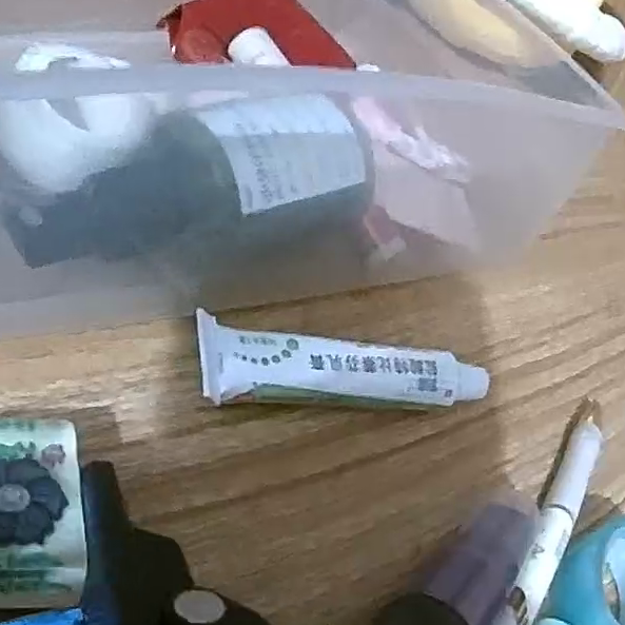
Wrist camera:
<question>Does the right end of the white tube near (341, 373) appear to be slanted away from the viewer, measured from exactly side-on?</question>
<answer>Yes</answer>
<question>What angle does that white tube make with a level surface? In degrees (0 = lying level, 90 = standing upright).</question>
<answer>4°</answer>
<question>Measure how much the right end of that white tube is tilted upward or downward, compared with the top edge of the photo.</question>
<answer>4° down</answer>
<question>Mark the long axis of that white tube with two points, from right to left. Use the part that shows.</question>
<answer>(488, 383) and (192, 362)</answer>
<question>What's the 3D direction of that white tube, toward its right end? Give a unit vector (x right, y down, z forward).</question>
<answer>x=0.93, y=0.08, z=0.35</answer>
